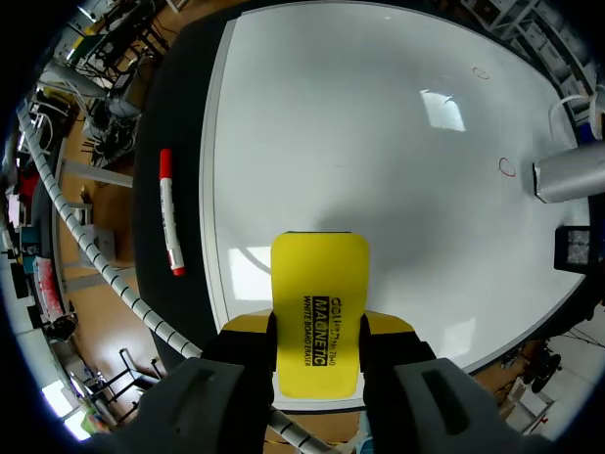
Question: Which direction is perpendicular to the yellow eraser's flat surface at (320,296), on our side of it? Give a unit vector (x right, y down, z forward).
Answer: x=-0.06, y=-0.05, z=-1.00

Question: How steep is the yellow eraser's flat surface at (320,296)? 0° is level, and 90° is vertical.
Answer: 3 degrees

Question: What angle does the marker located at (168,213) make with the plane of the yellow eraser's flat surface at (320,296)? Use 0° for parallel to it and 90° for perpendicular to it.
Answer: 2 degrees

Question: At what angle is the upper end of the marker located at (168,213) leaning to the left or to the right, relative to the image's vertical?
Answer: to the left by 6 degrees

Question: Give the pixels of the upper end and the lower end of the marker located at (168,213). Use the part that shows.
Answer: (165,148) and (179,276)

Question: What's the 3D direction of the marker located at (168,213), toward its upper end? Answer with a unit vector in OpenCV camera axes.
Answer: x=-0.22, y=-0.98, z=0.03

